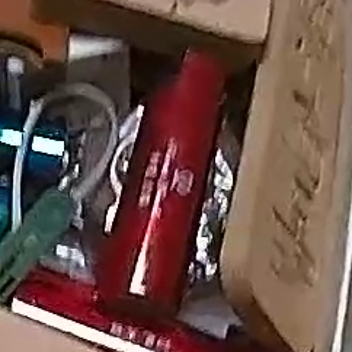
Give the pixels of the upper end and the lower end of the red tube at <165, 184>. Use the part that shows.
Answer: <198, 51> and <130, 316>
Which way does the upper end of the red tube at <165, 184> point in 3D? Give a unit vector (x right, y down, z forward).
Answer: [0.21, -0.83, 0.52]
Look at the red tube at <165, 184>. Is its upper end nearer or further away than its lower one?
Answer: further away
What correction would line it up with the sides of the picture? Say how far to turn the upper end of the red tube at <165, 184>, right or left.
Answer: turn it left by 14°
